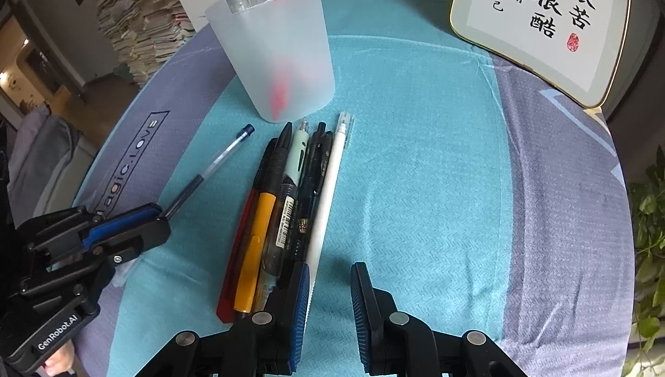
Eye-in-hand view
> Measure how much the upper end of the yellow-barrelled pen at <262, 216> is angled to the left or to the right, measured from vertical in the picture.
Right by 14 degrees
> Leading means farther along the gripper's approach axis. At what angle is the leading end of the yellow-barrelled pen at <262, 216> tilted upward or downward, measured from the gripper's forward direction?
Up by 53 degrees
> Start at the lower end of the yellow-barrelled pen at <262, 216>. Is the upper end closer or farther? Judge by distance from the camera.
Farther
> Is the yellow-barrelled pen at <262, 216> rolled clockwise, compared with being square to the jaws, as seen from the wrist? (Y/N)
Y
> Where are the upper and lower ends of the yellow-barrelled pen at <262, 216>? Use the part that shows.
<289, 122> and <242, 312>
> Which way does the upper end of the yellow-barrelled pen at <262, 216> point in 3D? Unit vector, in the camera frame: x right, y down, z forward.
[0.15, -0.89, 0.43]
